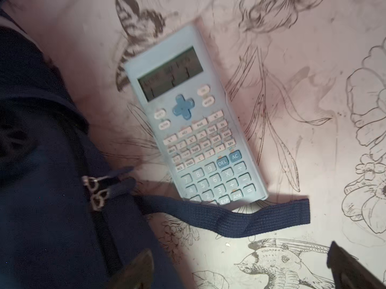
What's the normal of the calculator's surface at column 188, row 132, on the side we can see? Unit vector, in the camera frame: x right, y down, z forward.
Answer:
(-0.36, 0.04, -0.93)
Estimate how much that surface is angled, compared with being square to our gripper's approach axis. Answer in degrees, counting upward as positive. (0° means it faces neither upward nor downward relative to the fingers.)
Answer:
21
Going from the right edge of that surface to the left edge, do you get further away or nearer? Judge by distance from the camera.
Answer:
Further away
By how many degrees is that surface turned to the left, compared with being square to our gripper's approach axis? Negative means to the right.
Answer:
7
